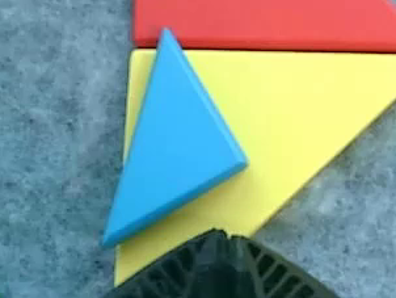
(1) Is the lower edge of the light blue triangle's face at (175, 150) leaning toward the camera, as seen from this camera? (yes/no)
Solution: Yes
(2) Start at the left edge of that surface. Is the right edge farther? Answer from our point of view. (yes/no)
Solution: No
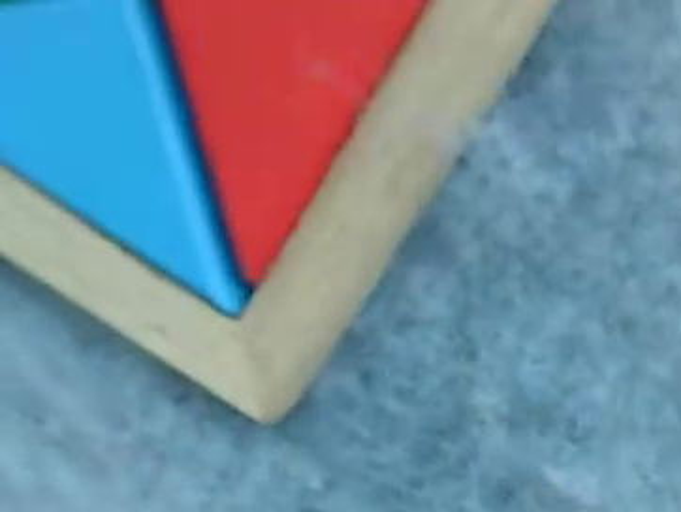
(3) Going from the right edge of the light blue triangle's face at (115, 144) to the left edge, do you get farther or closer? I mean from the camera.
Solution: Farther
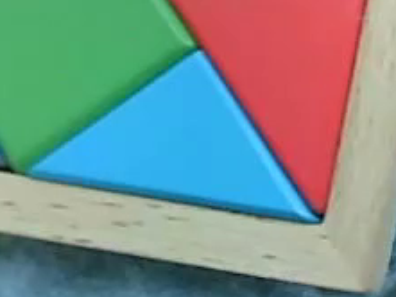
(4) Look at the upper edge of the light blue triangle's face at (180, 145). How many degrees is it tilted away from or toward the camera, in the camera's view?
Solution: Away from the camera by 4 deg
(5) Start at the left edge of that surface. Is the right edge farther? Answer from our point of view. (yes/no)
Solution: No
